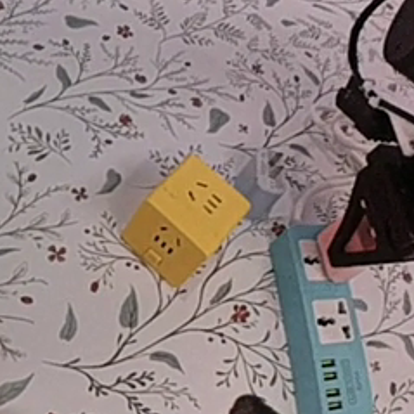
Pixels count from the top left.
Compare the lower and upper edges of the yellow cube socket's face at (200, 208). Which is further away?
upper

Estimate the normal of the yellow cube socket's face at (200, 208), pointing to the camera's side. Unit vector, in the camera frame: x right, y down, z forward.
x=0.40, y=-0.49, z=-0.78

